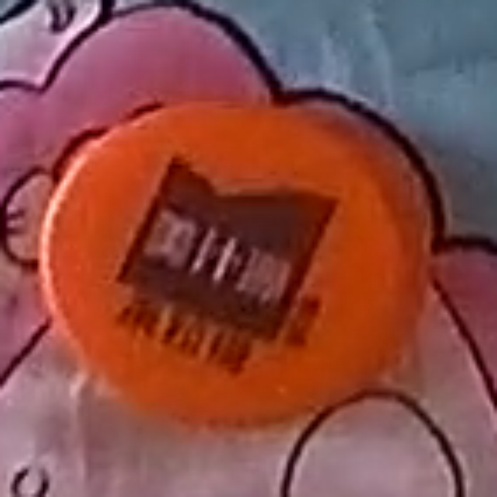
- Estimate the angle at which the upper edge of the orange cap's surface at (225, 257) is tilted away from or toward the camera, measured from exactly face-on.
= 1° toward the camera
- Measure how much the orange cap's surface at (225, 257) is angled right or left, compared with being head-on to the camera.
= 10° left
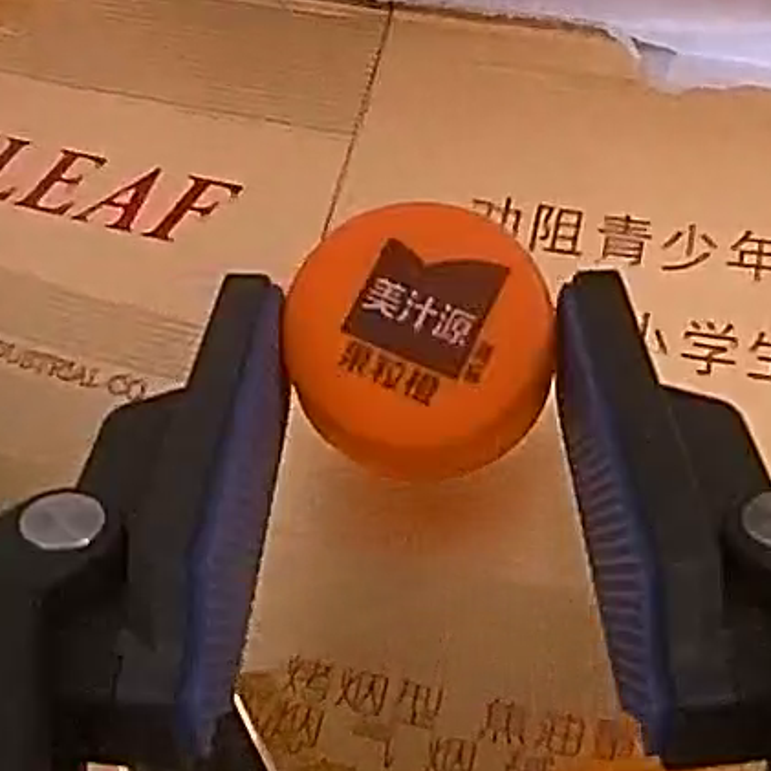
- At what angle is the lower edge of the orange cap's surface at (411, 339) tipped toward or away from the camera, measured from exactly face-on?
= 19° toward the camera
